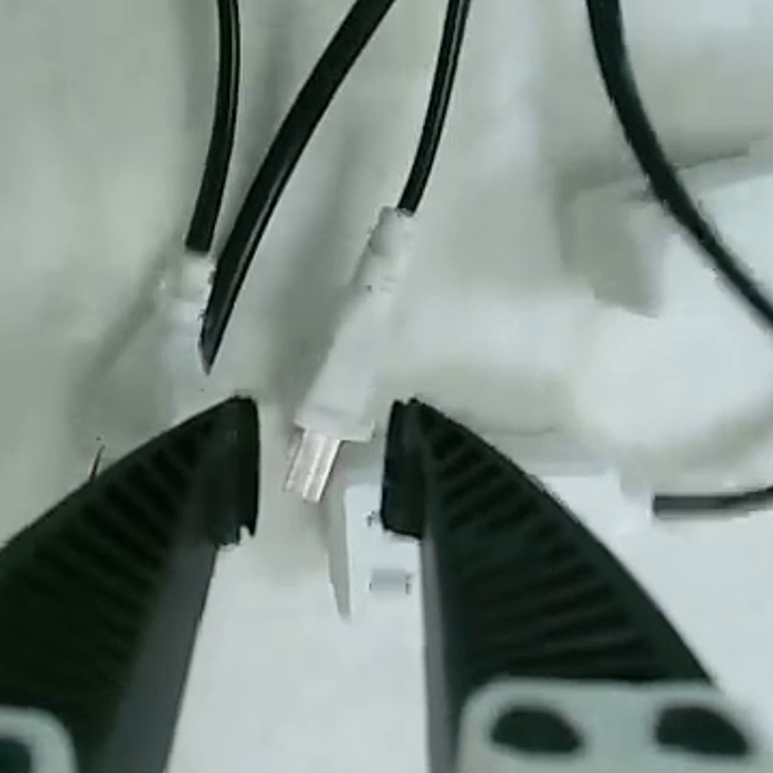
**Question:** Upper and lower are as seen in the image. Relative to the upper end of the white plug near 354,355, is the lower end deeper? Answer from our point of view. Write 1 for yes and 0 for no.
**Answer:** 1

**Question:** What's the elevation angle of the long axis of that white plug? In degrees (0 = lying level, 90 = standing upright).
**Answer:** 4°

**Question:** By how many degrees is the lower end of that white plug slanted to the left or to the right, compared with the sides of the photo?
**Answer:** 19° to the left

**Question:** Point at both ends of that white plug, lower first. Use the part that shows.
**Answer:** 303,499 and 404,212

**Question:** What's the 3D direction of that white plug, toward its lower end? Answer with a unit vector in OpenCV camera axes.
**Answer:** x=-0.33, y=0.91, z=0.24

